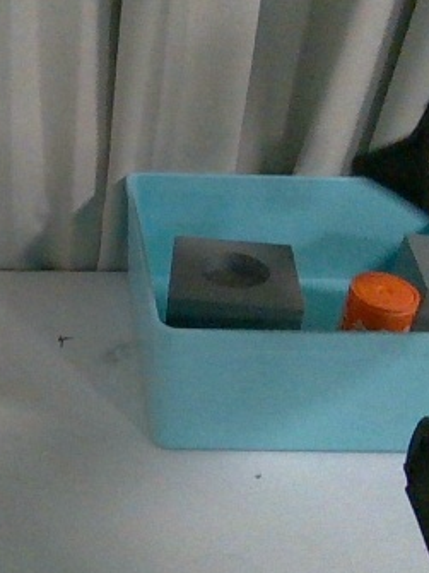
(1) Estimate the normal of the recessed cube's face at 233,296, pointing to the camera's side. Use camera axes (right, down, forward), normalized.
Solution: [0.13, -0.79, -0.60]
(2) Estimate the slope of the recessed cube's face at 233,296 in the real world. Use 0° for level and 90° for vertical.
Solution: 5°
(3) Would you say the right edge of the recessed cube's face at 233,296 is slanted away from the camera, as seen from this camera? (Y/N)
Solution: Y
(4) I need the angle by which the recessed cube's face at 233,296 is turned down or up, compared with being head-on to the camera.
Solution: Up by 52°
